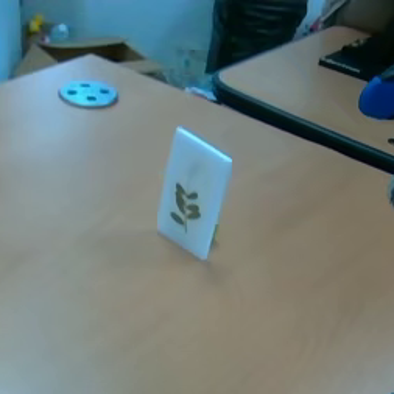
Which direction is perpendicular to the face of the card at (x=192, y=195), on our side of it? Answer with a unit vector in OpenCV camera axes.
x=-0.63, y=0.14, z=-0.77
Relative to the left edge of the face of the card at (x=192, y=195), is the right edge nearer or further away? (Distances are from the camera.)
nearer
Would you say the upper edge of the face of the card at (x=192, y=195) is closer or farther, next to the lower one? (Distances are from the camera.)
closer
